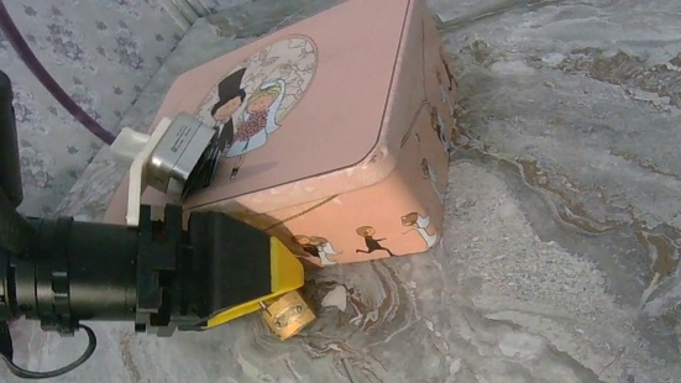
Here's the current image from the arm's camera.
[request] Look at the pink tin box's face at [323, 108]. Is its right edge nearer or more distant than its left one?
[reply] Nearer.
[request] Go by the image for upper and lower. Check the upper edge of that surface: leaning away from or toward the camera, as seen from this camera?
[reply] Away.
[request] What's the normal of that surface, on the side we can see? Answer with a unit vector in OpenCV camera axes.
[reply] (-0.52, -0.61, -0.60)
